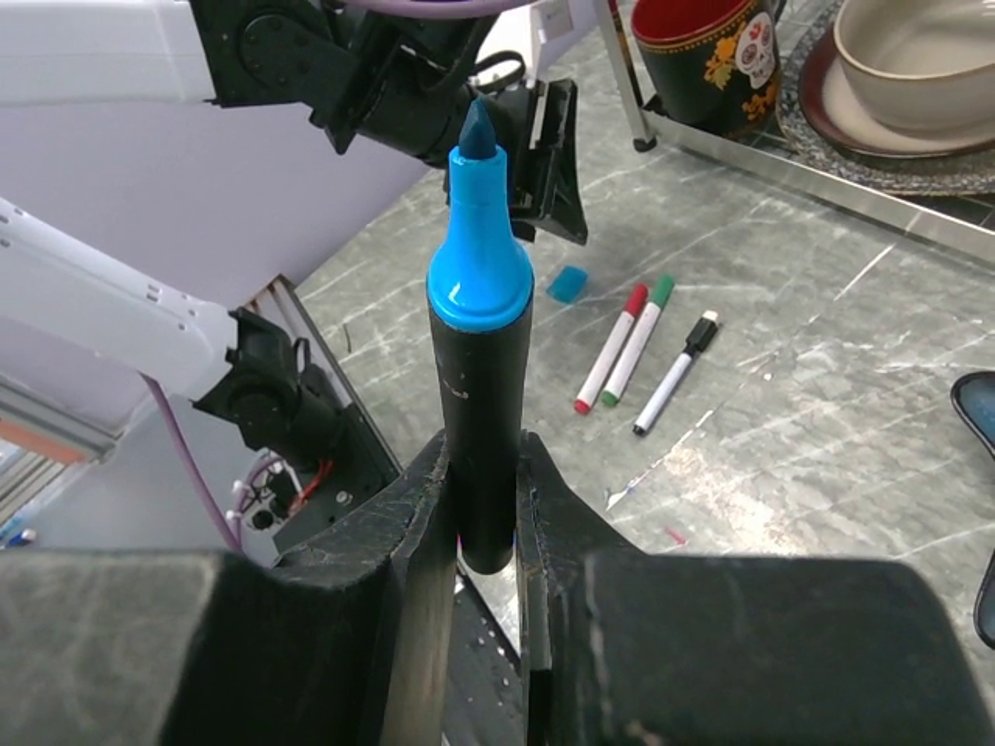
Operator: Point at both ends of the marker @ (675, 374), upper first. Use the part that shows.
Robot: (716, 313) and (635, 433)
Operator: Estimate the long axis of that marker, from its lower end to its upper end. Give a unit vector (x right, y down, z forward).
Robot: (0.59, -0.79, 0.16)
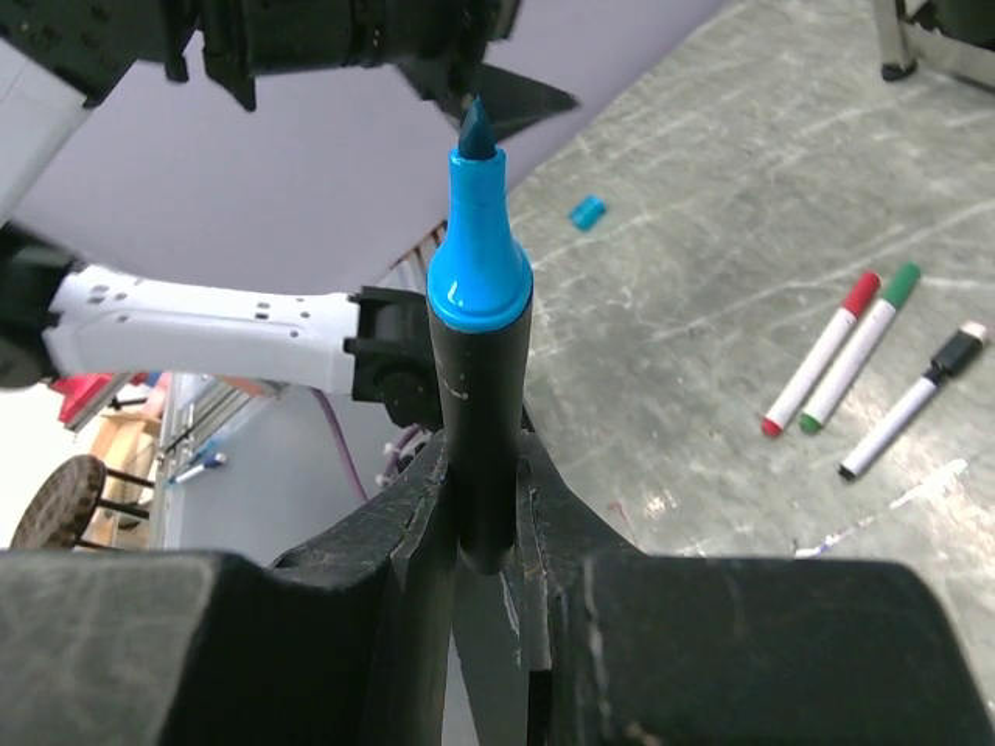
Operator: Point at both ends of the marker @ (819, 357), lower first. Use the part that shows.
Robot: (767, 434) and (874, 273)
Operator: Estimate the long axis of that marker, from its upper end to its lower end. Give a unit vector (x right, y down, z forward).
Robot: (-0.58, 0.82, -0.04)
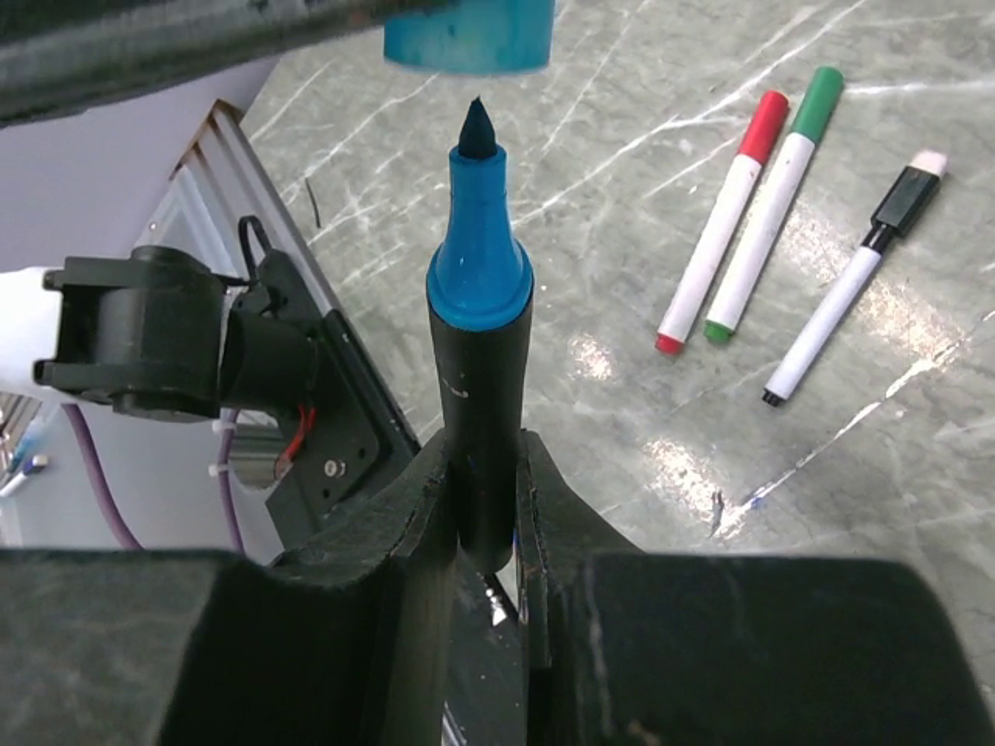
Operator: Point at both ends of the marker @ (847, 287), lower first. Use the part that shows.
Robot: (768, 403) and (938, 153)
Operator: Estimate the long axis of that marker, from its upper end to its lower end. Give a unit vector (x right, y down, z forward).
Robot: (-0.48, 0.85, 0.24)
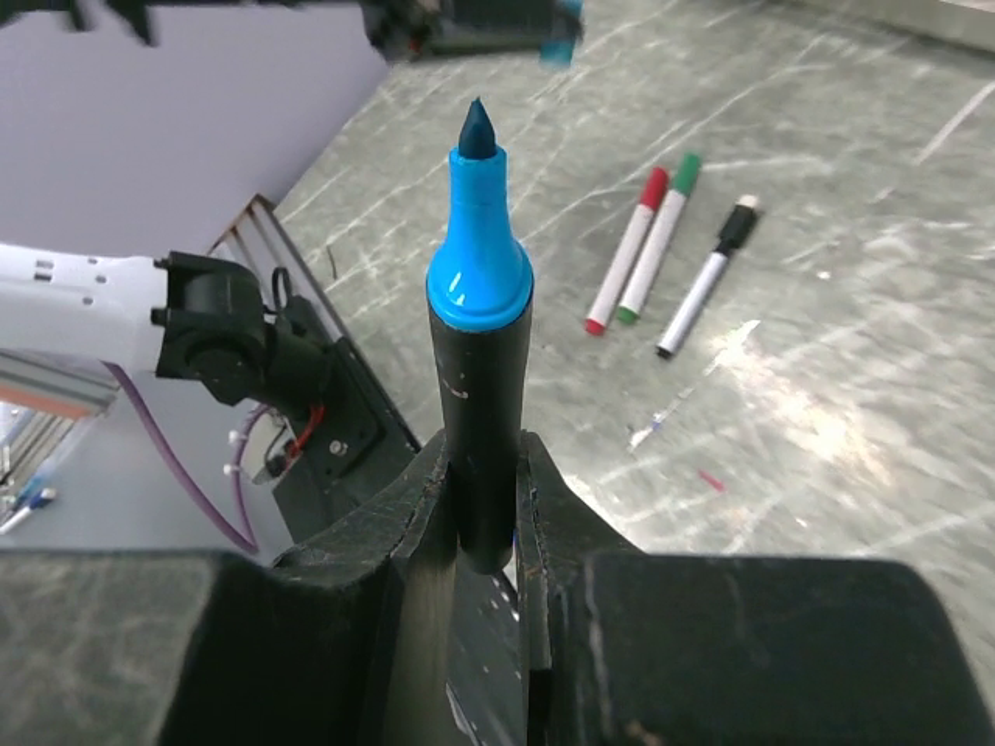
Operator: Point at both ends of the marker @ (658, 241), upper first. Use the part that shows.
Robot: (695, 154) and (623, 322)
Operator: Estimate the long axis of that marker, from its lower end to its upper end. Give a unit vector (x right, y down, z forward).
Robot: (0.42, -0.90, 0.11)
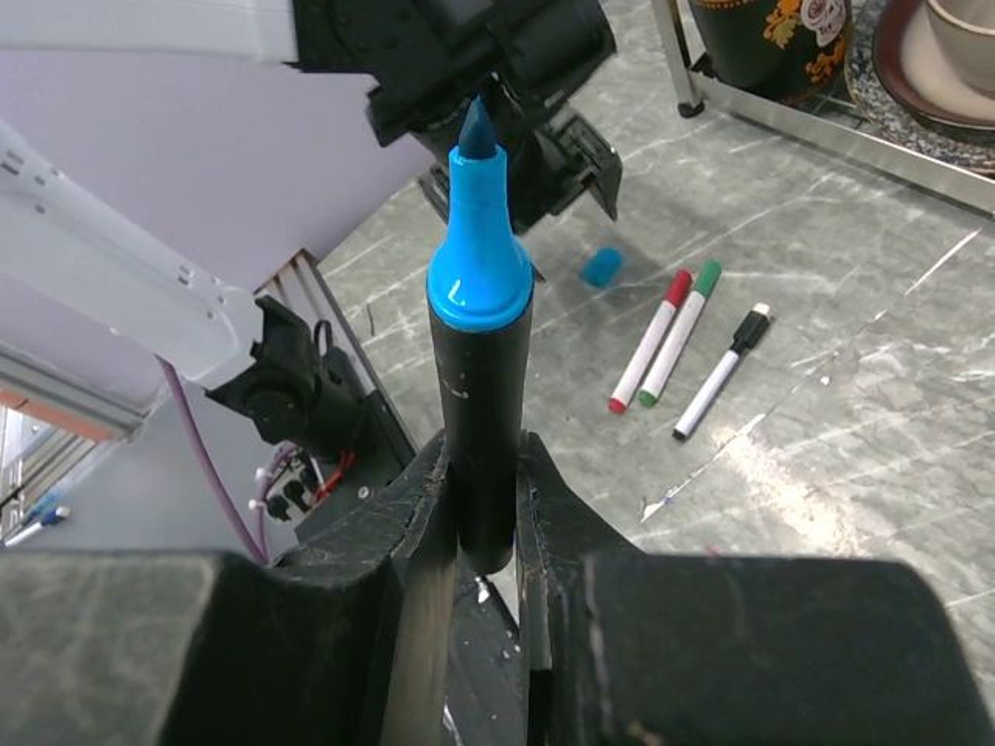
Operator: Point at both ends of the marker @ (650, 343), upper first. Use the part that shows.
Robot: (687, 271) and (613, 411)
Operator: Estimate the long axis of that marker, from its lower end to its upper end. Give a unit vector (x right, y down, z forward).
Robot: (0.50, -0.84, 0.21)
